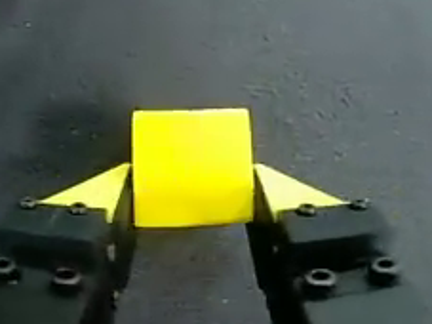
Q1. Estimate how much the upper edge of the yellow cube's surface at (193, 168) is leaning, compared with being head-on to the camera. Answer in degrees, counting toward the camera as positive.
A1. 2

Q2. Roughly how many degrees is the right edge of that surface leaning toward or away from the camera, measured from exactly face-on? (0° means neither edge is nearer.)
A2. 4 deg away

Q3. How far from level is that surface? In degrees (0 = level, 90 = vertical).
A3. 9 deg

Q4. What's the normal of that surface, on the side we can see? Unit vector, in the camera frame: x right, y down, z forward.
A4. x=0.12, y=0.02, z=-0.99

